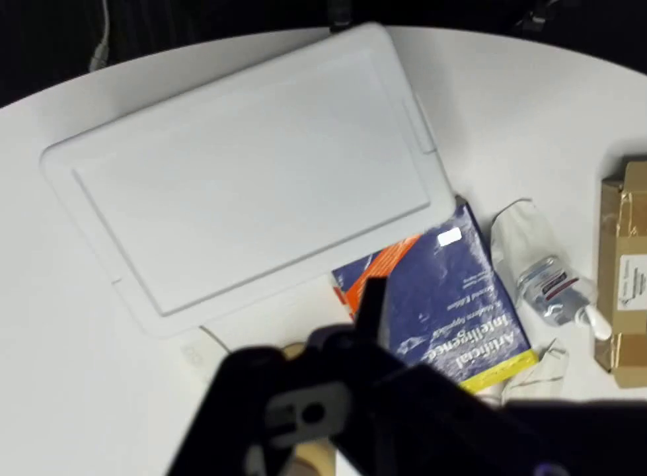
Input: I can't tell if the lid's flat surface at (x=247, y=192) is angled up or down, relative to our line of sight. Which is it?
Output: Down.
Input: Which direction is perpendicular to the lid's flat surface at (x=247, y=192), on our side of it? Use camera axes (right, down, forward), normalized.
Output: [-0.04, 0.23, -0.97]
